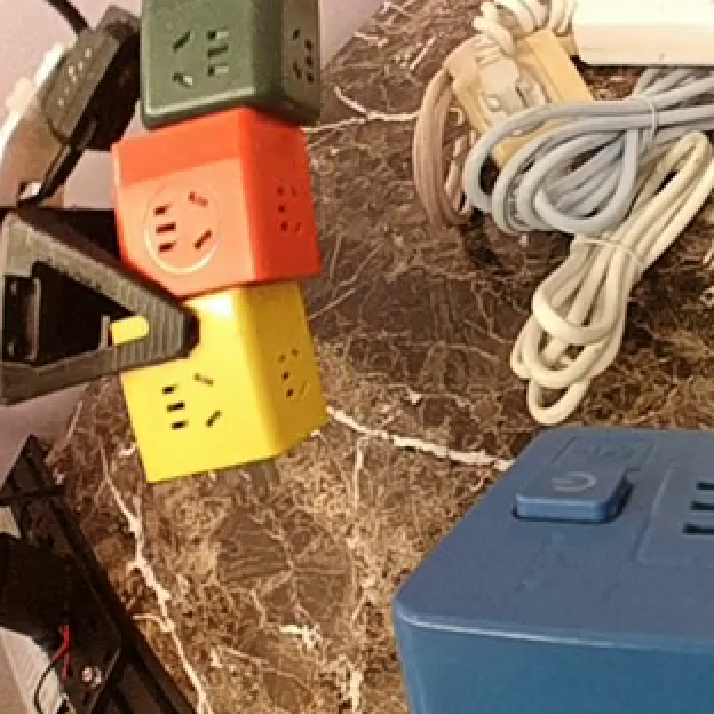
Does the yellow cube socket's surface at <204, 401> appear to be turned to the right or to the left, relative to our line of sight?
To the left.

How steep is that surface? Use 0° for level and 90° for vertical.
47 degrees.

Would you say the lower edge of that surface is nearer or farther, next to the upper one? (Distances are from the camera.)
Farther.

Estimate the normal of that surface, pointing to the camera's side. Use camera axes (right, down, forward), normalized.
[-0.27, 0.15, -0.95]

